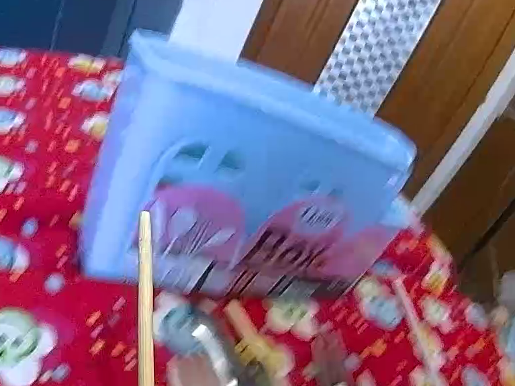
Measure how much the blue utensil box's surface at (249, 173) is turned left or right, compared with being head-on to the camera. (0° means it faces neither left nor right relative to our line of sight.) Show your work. Normal (right, down, forward): [0.32, 0.53, -0.79]
Result: 21° right.
